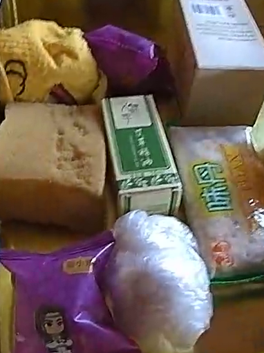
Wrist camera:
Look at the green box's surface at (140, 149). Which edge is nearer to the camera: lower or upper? The lower edge
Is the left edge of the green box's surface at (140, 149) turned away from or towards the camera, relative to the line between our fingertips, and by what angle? 3 deg towards the camera
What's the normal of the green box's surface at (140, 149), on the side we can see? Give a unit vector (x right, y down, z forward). x=0.04, y=-0.62, z=-0.78
